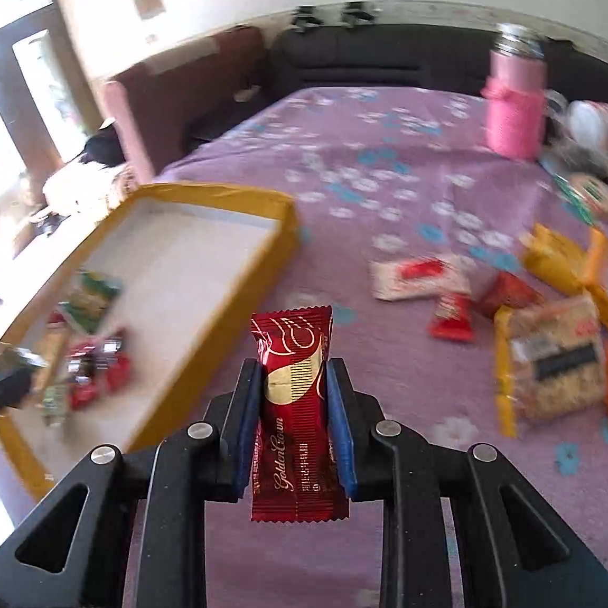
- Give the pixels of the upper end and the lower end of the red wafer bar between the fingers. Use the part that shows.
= (294, 307) and (291, 522)
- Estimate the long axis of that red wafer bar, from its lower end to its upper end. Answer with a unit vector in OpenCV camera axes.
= [-0.01, -0.79, 0.61]
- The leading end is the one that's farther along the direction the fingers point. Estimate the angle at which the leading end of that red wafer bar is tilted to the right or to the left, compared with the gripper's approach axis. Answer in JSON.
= {"direction": "right", "degrees": 1}
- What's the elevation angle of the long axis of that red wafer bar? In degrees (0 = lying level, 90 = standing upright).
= 0 degrees.
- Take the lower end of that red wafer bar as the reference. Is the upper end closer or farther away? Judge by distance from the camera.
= Farther away.
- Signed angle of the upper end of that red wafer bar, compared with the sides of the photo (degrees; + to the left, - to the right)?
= -1
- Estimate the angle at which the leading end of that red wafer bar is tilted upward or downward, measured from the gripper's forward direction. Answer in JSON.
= {"direction": "up", "degrees": 34}
